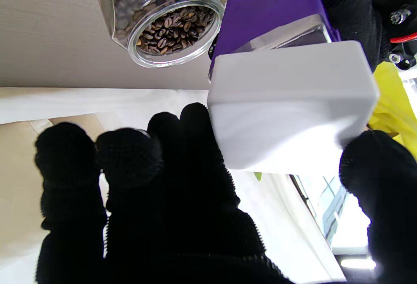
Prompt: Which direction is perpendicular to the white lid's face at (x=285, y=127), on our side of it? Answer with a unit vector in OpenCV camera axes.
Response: x=-0.16, y=0.69, z=-0.71

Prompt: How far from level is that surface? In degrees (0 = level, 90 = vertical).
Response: 51°

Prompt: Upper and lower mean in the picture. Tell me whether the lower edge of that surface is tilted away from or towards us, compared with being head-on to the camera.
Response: Away

